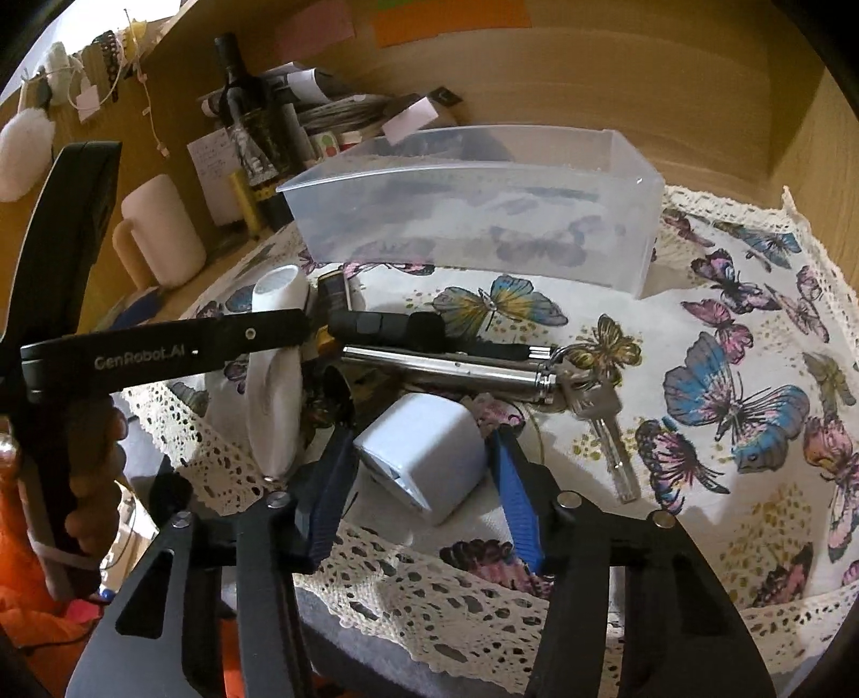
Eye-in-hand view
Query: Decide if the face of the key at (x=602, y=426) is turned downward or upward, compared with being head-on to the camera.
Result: Up.
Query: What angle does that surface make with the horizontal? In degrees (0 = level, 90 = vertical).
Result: 0 degrees.
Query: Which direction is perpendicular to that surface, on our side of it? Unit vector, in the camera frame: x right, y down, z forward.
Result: (-0.17, -0.70, -0.69)
